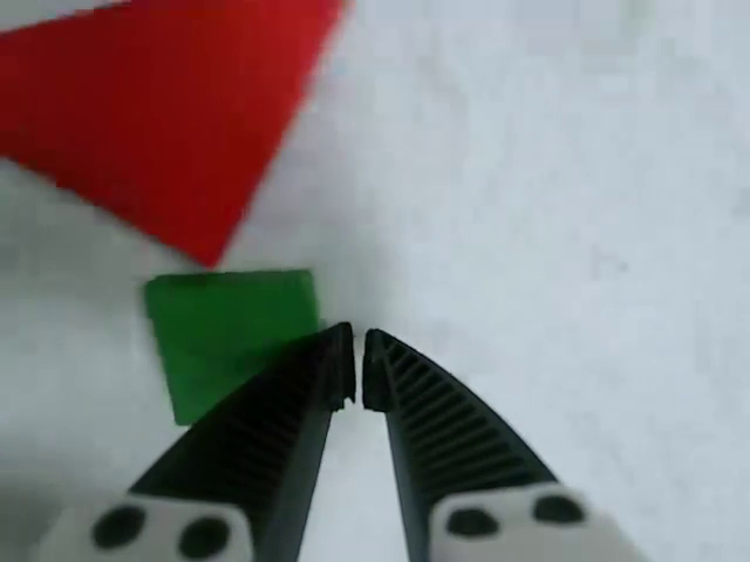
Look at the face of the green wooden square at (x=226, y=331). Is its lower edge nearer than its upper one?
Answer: no
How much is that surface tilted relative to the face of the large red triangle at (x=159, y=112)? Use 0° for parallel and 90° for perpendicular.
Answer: 4°
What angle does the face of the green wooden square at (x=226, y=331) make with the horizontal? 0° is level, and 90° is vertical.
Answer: 2°
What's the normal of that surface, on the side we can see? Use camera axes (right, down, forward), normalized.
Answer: [0.02, 0.32, -0.95]
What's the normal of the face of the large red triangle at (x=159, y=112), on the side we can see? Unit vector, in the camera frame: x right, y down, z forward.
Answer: [0.04, 0.38, -0.92]
